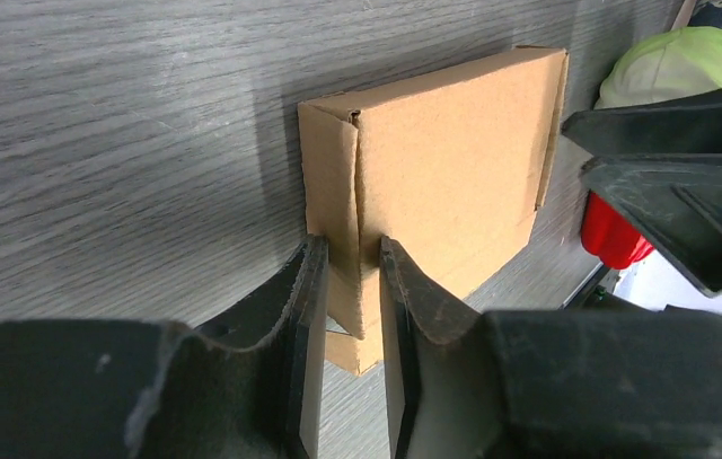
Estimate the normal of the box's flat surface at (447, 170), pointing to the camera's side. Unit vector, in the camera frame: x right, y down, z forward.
[0.69, 0.38, -0.61]
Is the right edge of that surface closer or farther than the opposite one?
farther
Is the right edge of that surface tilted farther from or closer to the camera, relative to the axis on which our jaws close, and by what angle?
43° farther from the camera
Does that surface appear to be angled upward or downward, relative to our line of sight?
downward
